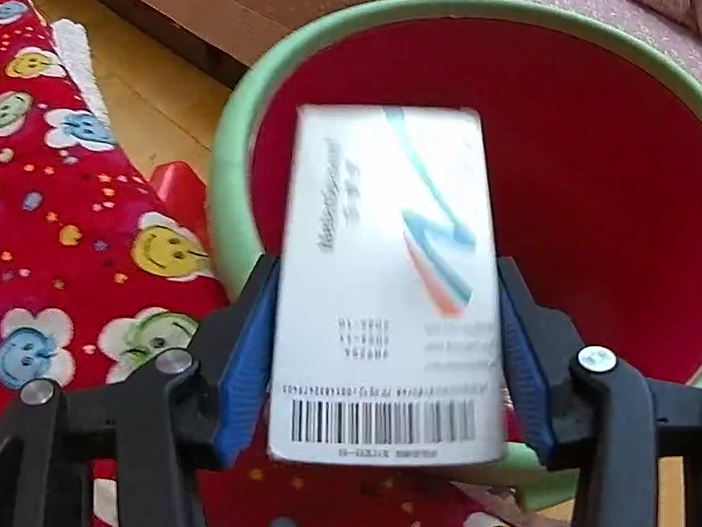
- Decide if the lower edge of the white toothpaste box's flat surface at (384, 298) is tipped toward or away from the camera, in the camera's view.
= Toward the camera.
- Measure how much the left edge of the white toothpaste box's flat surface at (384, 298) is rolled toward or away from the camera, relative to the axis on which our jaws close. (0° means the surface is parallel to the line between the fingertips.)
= Toward the camera by 2 deg.
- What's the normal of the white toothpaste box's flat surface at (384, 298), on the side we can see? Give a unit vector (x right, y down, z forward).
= x=-0.02, y=-0.32, z=-0.95
